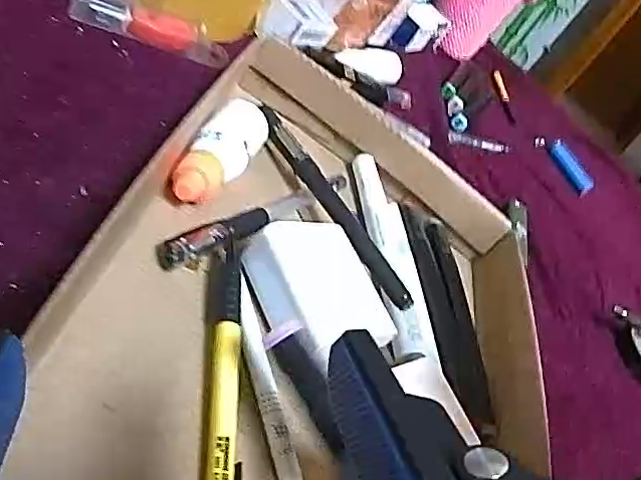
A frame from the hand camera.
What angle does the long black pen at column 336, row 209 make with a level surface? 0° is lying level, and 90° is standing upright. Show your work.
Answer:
Ends: upper column 261, row 111; lower column 408, row 308
Axis, lower to upper (right, down, forward): [-0.54, -0.75, 0.39]
Up: [0.59, -0.58, -0.56]
Result: 5 degrees
